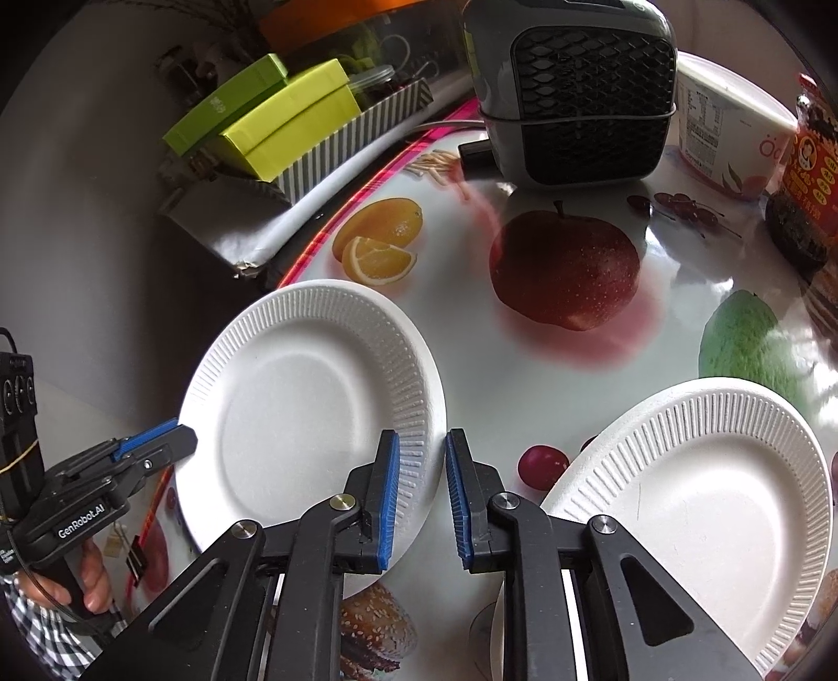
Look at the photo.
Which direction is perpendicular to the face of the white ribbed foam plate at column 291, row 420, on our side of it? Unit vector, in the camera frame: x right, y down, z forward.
[-0.28, -0.41, -0.86]
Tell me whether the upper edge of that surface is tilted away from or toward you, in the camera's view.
away
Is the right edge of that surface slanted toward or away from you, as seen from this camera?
toward
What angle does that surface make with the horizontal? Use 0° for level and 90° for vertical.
4°
